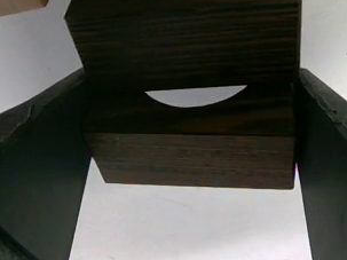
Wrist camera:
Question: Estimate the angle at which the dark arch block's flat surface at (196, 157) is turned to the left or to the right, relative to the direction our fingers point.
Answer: To the left by 5 degrees.

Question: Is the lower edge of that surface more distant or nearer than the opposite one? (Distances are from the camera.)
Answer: More distant.

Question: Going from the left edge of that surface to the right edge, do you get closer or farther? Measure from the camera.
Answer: Closer.

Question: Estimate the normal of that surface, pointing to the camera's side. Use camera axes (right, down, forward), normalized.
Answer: [-0.15, 0.79, -0.60]

